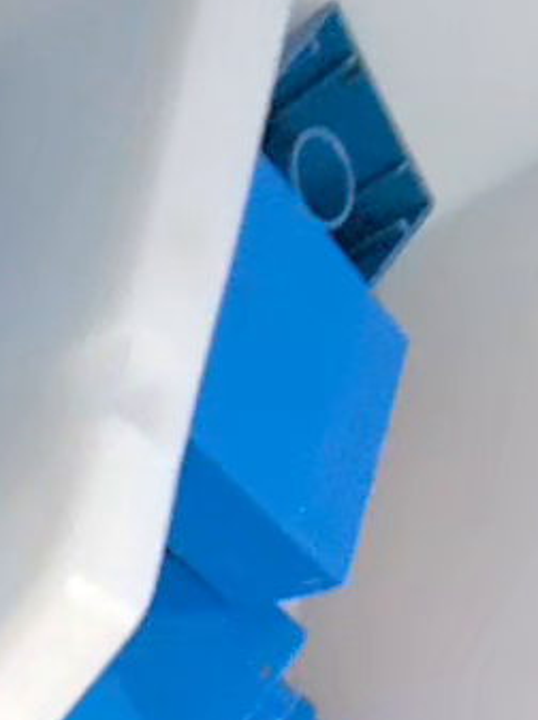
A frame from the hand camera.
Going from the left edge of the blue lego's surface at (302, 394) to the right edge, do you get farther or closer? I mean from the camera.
farther
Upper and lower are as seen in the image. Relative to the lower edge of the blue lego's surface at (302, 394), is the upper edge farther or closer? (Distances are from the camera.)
farther
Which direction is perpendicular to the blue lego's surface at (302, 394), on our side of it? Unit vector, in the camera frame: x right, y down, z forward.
x=0.77, y=-0.27, z=-0.58
